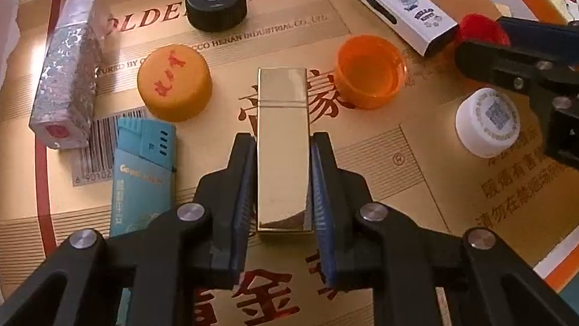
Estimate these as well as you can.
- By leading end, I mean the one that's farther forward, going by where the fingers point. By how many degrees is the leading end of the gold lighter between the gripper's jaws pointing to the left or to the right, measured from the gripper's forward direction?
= Left by 1°
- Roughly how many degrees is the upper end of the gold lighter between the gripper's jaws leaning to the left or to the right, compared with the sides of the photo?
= Left by 1°
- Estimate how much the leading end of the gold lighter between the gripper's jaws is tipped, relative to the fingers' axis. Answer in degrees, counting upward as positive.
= 37
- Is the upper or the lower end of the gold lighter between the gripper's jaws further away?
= Upper
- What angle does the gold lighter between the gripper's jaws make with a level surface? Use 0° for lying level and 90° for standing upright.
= 1°
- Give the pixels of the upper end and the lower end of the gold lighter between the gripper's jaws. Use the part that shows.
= [282, 67] and [285, 234]
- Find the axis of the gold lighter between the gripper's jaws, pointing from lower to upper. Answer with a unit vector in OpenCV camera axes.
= [-0.02, -0.94, 0.34]
